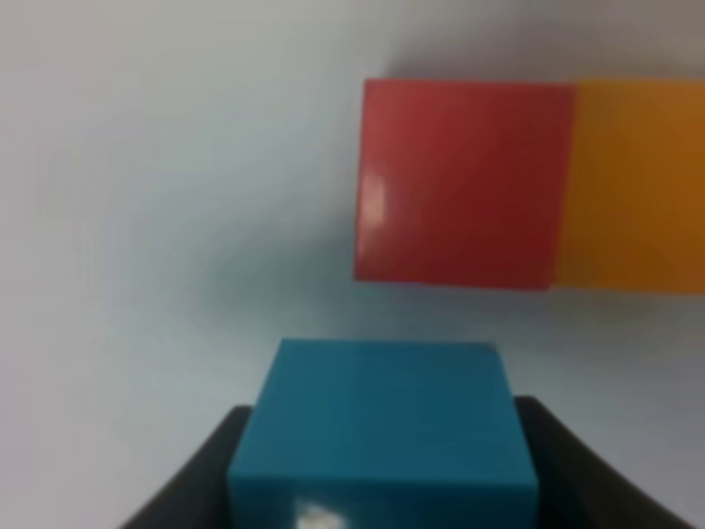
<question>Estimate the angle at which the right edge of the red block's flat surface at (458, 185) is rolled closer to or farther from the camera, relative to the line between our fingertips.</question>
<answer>9 degrees closer to the camera.</answer>
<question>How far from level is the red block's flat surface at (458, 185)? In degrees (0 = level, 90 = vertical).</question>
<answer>1 degree.</answer>
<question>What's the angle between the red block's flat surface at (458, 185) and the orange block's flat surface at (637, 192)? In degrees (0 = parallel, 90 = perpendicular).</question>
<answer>2 degrees.</answer>
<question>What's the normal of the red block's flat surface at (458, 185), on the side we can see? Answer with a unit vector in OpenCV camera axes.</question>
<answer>(-0.12, 0.18, -0.98)</answer>
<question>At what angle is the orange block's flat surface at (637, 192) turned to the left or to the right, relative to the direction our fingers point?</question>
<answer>10 degrees to the left.</answer>
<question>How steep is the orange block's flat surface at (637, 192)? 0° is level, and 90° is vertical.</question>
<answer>3 degrees.</answer>
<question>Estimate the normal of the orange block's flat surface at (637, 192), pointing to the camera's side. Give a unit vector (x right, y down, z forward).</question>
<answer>(-0.15, 0.20, -0.97)</answer>
